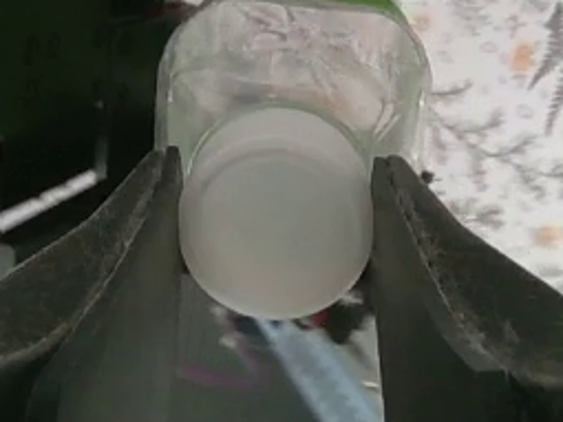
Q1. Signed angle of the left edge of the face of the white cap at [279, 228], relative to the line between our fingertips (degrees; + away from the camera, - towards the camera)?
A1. -5

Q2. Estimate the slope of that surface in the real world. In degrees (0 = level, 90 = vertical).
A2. 57 degrees

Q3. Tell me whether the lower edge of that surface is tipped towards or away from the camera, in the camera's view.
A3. Away from the camera

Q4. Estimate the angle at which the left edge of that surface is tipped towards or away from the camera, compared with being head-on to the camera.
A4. 4 degrees towards the camera

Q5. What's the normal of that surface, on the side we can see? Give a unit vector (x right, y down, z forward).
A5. (0.07, 0.20, -0.98)

